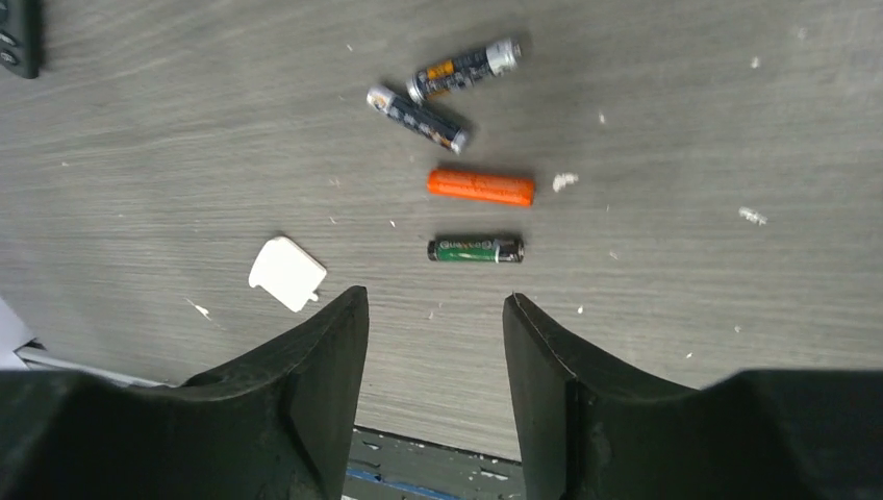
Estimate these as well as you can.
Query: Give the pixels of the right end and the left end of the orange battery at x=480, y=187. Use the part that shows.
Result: x=534, y=193 and x=427, y=181
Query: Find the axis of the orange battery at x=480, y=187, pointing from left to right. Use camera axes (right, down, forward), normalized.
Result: [0.93, 0.15, -0.33]
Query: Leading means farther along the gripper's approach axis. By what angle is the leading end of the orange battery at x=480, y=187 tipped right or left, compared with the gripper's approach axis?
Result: 71° left.
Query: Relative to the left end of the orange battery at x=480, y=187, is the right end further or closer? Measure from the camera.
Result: Closer.
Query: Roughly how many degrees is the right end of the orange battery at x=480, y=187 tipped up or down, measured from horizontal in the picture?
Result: 7° down.
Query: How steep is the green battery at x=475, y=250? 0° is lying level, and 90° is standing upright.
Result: 0°.
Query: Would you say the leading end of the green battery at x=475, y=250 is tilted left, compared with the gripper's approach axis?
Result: Yes.
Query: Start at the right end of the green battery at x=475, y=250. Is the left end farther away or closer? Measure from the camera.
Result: Farther away.
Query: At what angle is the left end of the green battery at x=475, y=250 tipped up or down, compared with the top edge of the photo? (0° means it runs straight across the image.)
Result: 1° up.
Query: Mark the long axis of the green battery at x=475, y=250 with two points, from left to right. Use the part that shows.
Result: x=427, y=249 and x=523, y=250
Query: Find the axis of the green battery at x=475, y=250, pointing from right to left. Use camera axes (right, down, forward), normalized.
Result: [-0.91, -0.01, 0.42]
